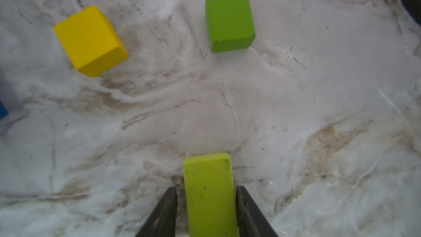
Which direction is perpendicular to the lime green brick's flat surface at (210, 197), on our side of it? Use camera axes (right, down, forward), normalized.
[0.03, -0.05, -1.00]
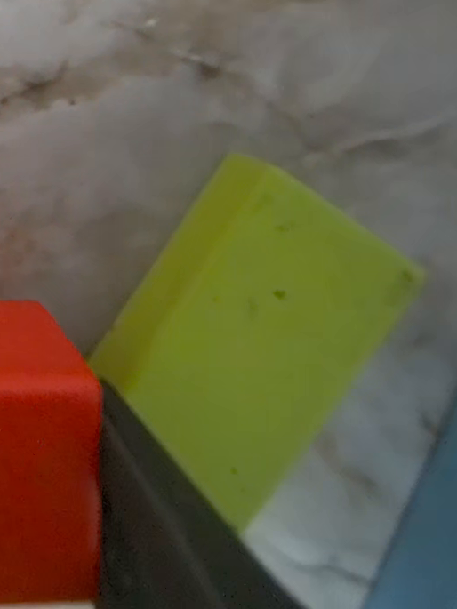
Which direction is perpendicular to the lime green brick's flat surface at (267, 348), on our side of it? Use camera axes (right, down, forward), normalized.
[0.41, 0.35, -0.84]
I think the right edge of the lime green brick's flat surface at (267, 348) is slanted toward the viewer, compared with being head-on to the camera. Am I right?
No
